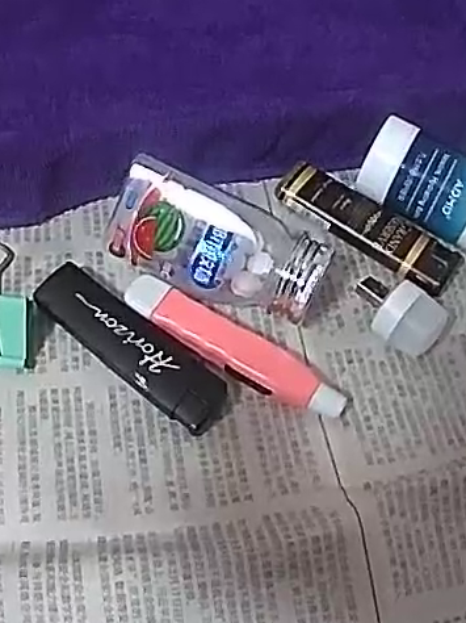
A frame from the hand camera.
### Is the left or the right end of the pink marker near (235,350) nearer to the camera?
the right end

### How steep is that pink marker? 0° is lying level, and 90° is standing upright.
0°

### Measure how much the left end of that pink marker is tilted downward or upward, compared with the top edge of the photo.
upward by 31°

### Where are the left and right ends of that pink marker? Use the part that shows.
(128,284) and (344,413)

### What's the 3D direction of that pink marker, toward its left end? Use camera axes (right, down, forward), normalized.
[-0.85, -0.51, 0.17]

